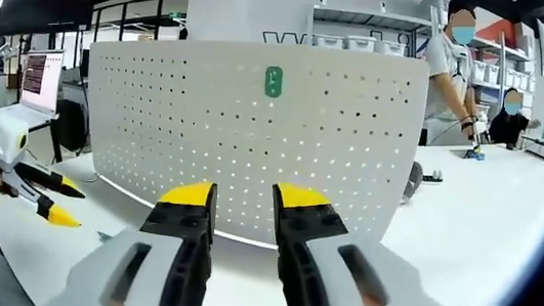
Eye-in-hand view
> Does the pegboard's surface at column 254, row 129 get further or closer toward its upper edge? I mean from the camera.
Closer
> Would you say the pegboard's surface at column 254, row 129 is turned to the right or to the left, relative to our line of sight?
Left
